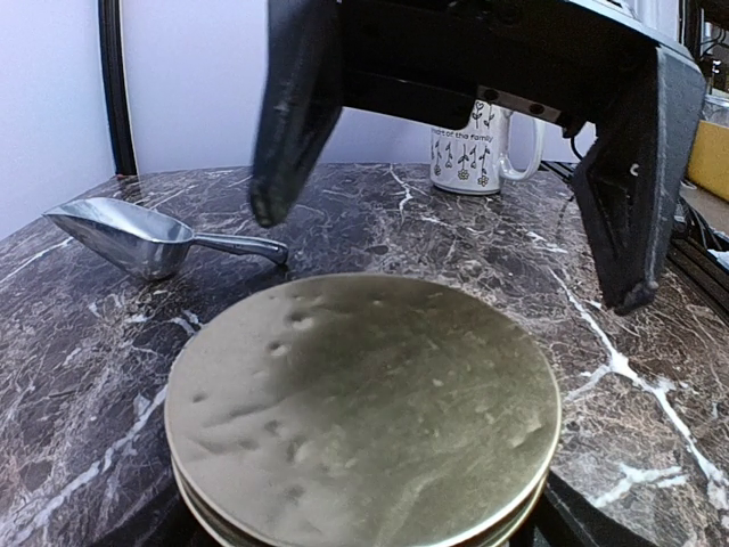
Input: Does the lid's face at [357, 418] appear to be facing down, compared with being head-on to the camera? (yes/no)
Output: no
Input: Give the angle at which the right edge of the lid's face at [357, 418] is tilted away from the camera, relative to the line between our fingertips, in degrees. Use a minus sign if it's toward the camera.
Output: 1
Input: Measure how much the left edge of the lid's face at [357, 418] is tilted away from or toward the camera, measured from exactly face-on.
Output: 0°
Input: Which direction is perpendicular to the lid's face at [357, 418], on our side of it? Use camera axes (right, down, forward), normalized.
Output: [0.01, -0.85, -0.52]
